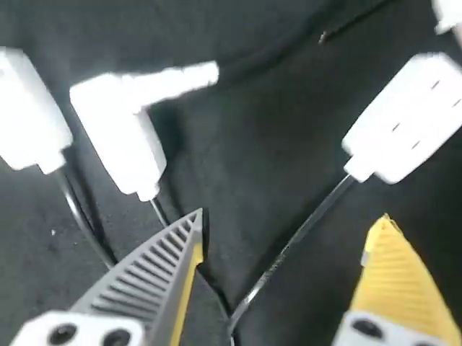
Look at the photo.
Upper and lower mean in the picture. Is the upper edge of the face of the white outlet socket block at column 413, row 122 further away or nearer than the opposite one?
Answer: nearer
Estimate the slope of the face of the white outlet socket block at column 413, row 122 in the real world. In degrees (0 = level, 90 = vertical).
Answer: 6°
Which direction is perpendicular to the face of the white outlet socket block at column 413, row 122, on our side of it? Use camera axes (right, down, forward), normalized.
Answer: [-0.11, 0.34, -0.93]
